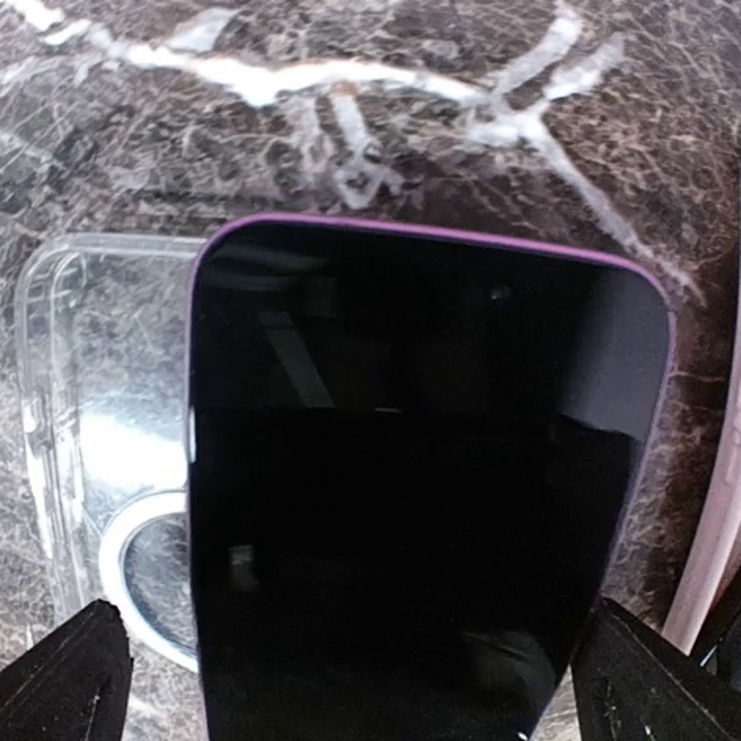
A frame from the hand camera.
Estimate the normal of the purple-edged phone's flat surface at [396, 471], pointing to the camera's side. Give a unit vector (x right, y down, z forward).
(-0.05, 0.26, -0.96)

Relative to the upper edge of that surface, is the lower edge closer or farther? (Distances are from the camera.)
Farther

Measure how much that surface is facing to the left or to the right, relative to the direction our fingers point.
5 degrees left

